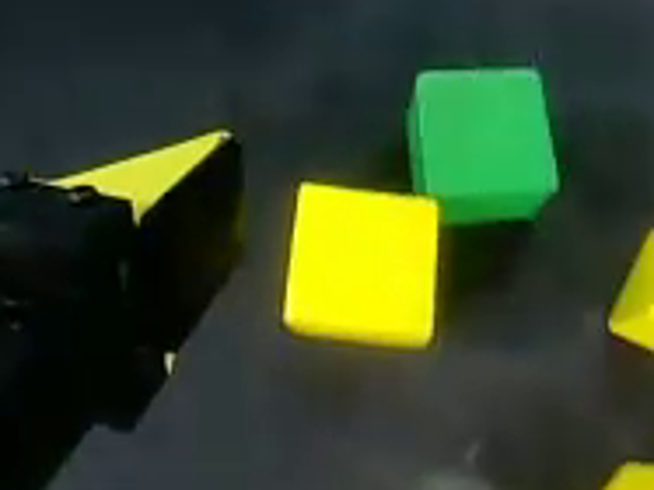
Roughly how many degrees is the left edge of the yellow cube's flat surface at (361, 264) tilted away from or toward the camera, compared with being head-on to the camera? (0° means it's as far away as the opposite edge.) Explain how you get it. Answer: Normal (right, down, forward): [-0.09, -0.21, -0.97]
Result: away by 3 degrees
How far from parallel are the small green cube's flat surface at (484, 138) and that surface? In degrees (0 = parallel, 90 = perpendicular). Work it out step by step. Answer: Normal (right, down, forward): [-0.07, -0.17, -0.98]
Other normal: [-0.09, -0.21, -0.97]
Result: 3 degrees
